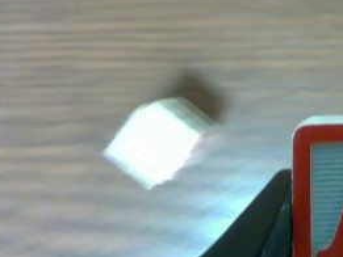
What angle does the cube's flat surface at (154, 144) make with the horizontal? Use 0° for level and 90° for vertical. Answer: 2°
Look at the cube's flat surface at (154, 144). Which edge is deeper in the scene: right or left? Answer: the left edge
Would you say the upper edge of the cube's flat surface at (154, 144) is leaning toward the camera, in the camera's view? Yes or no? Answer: yes
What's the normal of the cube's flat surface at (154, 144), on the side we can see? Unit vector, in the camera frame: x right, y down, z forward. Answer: [-0.45, 0.17, -0.87]
